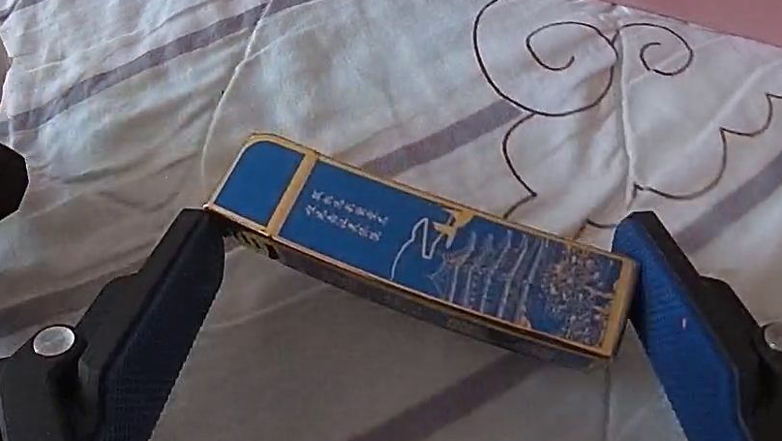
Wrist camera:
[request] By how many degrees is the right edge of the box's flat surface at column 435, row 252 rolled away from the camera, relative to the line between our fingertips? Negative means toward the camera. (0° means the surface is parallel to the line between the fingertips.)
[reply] 1
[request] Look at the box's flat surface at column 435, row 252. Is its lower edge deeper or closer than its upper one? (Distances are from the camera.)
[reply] closer
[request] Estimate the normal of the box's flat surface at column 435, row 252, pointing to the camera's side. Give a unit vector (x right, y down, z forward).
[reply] [-0.01, -0.38, -0.92]
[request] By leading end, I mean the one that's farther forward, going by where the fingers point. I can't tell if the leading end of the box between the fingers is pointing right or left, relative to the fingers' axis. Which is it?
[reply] left
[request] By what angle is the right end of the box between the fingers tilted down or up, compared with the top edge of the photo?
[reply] down by 21°
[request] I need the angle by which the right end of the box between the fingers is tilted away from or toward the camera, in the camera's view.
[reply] toward by 6°
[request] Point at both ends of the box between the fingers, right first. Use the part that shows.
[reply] column 625, row 326 and column 221, row 172
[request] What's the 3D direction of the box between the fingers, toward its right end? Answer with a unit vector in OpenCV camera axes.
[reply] [0.92, 0.36, -0.16]
